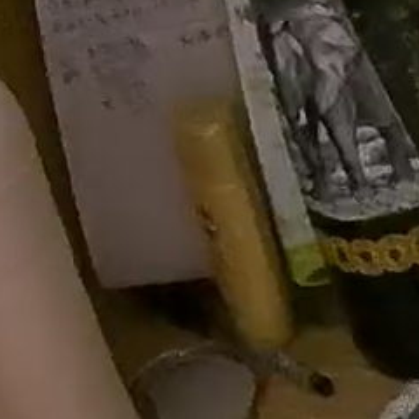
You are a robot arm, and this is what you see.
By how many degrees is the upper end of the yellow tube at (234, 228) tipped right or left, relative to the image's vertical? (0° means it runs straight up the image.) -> 15° left.
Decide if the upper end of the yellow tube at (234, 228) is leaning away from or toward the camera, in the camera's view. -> Toward.
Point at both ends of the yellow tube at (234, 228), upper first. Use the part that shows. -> (203, 97) and (273, 355)
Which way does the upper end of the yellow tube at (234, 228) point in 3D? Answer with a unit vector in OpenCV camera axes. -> (-0.23, -0.89, -0.39)
